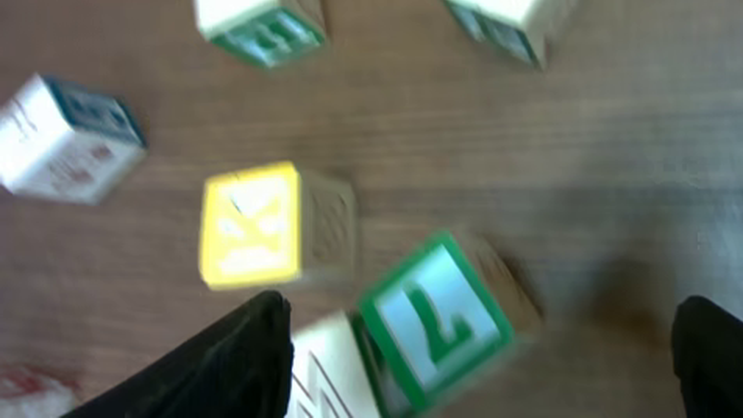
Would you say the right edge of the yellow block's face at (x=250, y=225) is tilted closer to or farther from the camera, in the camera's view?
Closer
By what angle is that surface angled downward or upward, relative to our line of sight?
Up by 10 degrees
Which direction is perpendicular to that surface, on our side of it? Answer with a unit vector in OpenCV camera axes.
[-0.46, -0.15, -0.88]
